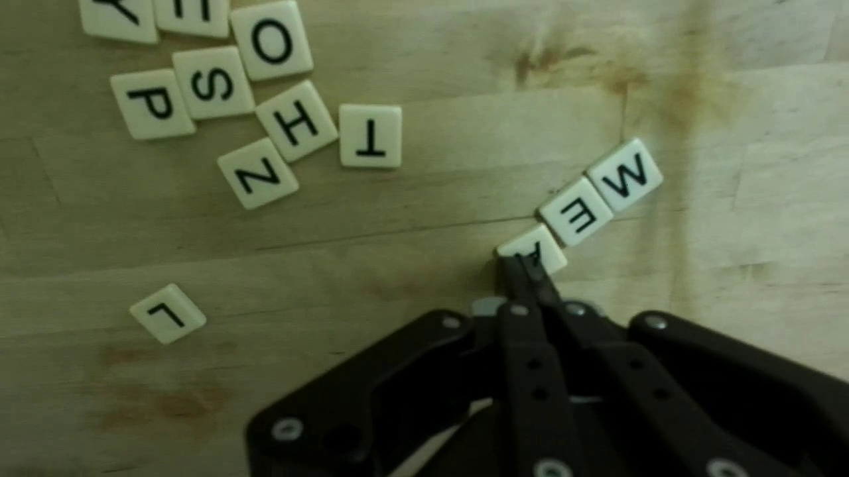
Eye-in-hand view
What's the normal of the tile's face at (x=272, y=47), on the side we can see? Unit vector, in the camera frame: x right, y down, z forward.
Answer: x=0.05, y=0.41, z=-0.91
